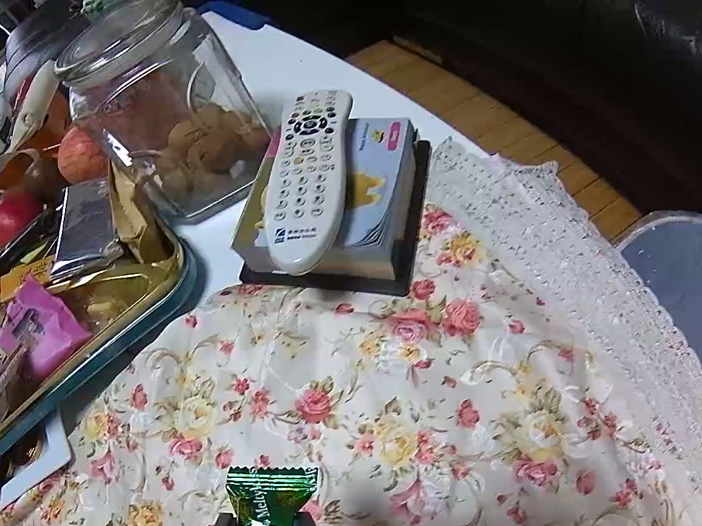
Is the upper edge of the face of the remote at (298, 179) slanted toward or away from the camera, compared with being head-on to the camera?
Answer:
Away from the camera.
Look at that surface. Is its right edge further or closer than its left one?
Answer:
Closer.
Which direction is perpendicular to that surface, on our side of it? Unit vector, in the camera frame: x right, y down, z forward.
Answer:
x=-0.20, y=-0.59, z=-0.78
